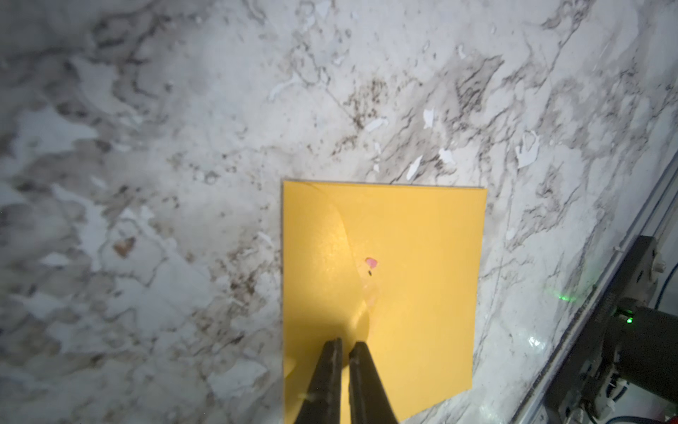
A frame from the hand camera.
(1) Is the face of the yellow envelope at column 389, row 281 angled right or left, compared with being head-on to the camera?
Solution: right
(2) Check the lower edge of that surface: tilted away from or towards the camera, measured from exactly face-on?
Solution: away from the camera
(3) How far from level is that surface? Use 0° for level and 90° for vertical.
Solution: 1°
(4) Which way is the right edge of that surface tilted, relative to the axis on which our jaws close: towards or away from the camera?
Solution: away from the camera
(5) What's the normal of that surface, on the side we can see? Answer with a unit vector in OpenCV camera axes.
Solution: x=0.45, y=0.11, z=-0.89
